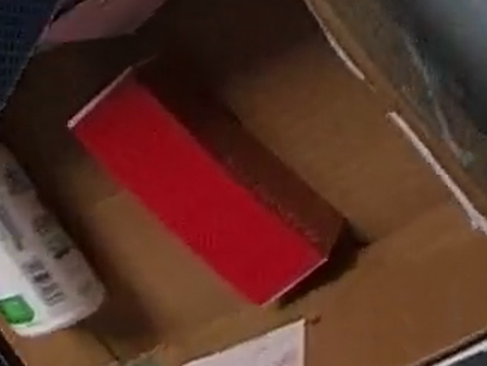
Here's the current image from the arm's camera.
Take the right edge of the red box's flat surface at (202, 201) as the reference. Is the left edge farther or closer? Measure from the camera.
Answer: Farther
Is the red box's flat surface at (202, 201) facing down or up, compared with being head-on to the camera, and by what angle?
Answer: 25 degrees down
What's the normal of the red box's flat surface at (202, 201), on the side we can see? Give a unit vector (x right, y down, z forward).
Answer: x=-0.27, y=0.38, z=-0.88
